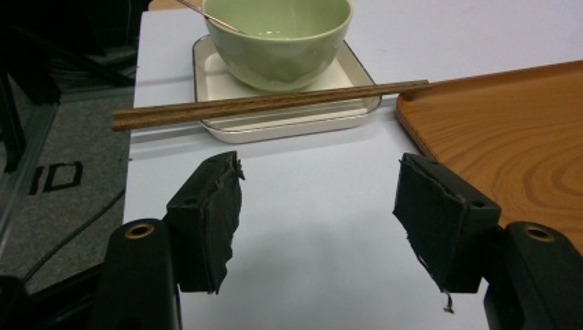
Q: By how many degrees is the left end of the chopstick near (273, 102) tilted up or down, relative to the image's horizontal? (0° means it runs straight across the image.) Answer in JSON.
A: {"direction": "down", "degrees": 7}
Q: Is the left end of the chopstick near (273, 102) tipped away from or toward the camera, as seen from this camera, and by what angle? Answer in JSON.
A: {"direction": "toward", "degrees": 12}
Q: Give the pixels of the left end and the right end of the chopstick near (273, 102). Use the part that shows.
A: (111, 121) and (429, 84)
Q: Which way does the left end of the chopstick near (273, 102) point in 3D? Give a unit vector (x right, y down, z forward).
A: [-0.97, 0.15, -0.19]
